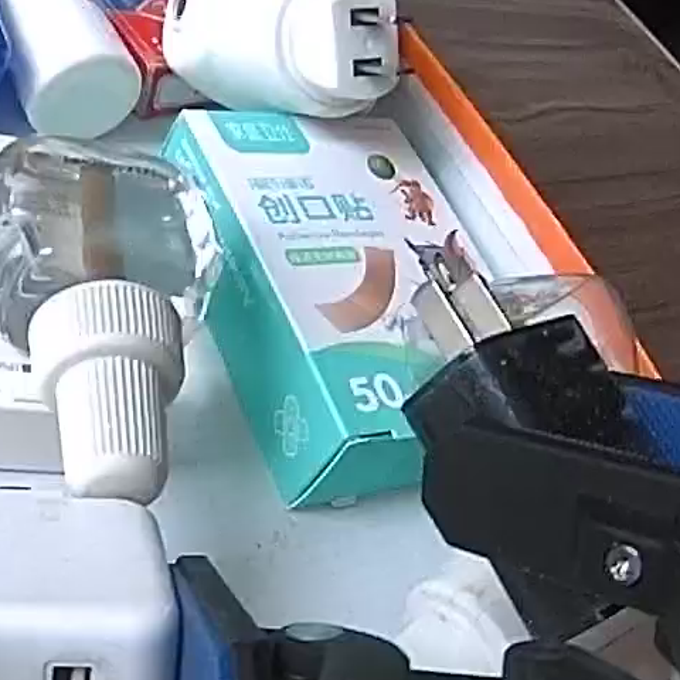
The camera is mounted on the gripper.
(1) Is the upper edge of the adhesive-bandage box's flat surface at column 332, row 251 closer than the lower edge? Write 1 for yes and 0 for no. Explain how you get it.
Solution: Normal (right, down, forward): (0.43, -0.61, -0.67)
Result: 0
